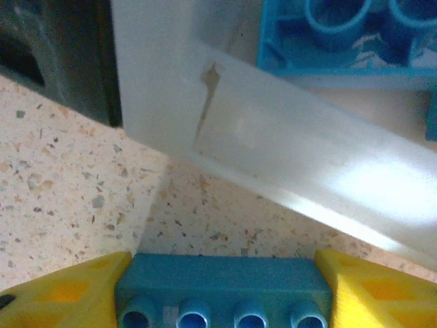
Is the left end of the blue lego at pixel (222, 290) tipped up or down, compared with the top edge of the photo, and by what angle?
0 deg
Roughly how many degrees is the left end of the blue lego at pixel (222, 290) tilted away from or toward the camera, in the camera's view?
0 deg
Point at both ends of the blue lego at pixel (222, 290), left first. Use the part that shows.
(115, 289) and (331, 290)
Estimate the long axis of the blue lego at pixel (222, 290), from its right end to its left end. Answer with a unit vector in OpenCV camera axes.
(-1.00, 0.00, 0.02)
